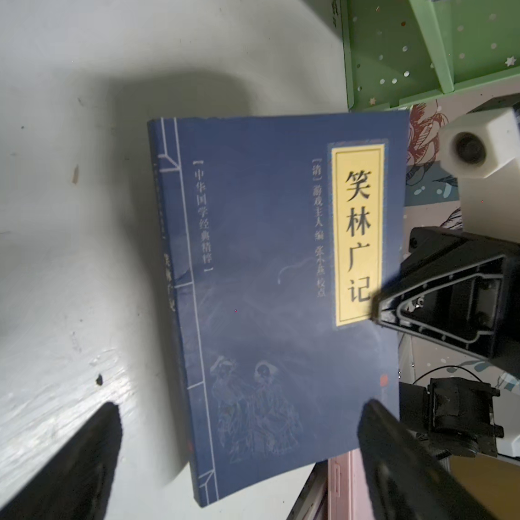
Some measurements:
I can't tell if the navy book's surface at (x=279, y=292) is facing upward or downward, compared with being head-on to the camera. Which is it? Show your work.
Normal (right, down, forward): (0.40, 0.23, -0.89)
Result: Downward
